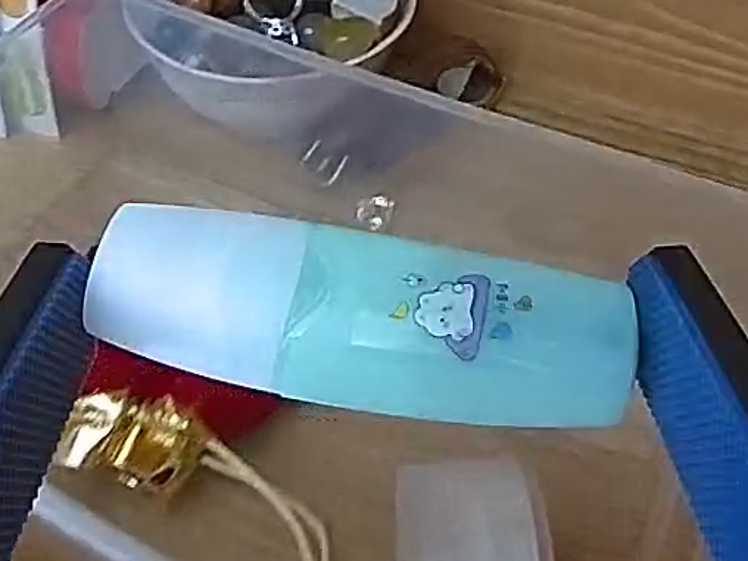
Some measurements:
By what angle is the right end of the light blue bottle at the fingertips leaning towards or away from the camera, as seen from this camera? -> 1° towards.
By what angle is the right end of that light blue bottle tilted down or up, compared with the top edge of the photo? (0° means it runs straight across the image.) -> 10° down.
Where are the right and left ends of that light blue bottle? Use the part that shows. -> (635, 364) and (92, 265)
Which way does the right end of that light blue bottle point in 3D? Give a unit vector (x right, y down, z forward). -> x=0.98, y=0.18, z=-0.01
